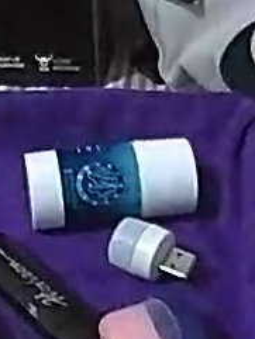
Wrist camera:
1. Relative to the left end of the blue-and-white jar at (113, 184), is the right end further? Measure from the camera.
yes
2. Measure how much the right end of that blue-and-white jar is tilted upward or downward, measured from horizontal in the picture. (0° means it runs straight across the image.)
5° up
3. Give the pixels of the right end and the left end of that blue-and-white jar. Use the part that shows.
(201, 177) and (26, 193)
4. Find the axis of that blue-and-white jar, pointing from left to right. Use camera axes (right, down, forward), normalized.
[0.98, -0.09, 0.16]
